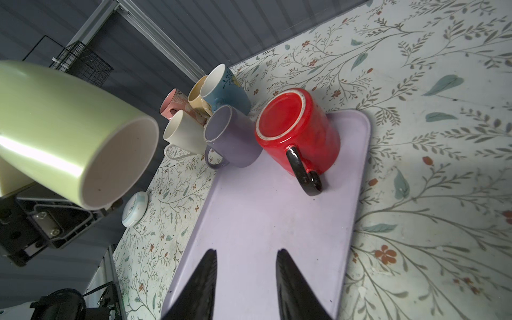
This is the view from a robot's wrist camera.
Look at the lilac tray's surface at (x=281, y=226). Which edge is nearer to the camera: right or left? The right edge.
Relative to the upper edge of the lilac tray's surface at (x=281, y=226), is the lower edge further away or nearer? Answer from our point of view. Nearer.
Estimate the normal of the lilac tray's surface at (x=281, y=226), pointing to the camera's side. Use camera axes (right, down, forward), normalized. (-0.61, -0.44, -0.65)
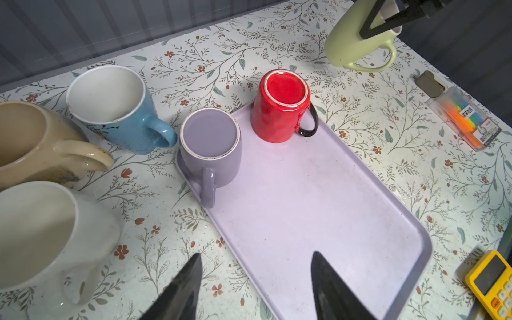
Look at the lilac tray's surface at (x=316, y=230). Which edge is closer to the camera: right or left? The left edge.
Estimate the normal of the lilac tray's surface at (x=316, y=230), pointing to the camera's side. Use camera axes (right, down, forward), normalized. (0.14, -0.41, -0.90)
